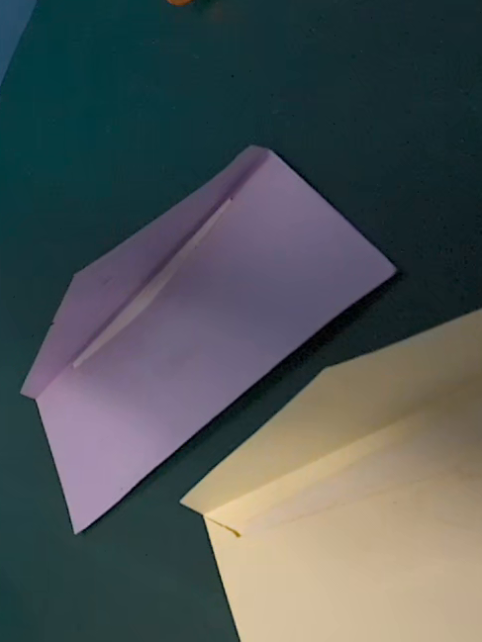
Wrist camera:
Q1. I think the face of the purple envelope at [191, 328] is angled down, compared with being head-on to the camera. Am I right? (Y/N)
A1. N

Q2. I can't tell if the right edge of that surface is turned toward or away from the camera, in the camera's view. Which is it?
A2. toward

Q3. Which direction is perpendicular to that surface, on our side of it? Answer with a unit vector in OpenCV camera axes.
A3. x=-0.61, y=-0.34, z=-0.71

